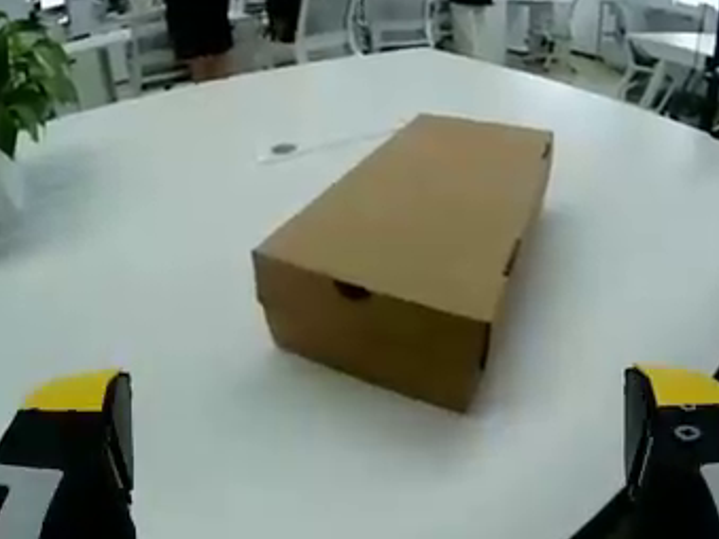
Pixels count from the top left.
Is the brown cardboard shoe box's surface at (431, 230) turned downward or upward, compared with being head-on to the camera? up
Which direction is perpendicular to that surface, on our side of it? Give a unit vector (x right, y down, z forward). x=-0.05, y=-0.78, z=-0.62
